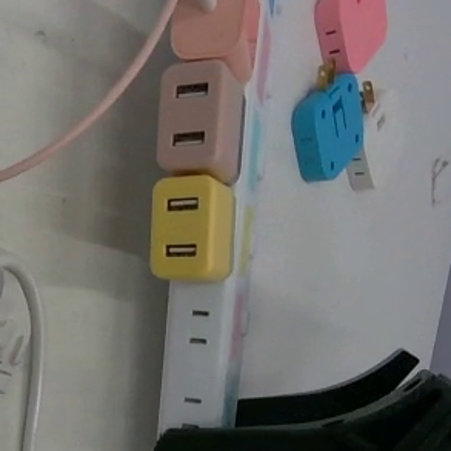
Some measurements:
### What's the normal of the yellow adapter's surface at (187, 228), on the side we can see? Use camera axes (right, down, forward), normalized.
x=-0.17, y=0.00, z=-0.98

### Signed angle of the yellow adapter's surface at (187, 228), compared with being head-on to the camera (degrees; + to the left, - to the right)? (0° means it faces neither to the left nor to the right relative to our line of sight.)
13

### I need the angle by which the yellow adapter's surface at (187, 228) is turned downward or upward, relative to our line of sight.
1° down

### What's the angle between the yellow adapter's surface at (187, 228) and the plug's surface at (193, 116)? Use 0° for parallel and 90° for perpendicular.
6°

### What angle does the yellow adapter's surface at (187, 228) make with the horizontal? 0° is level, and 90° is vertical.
67°

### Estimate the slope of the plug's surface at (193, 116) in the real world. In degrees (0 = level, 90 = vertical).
67°

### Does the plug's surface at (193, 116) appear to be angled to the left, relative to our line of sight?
Yep

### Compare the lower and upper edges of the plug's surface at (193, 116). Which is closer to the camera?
Lower

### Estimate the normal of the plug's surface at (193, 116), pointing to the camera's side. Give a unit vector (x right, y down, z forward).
x=-0.17, y=-0.10, z=-0.98

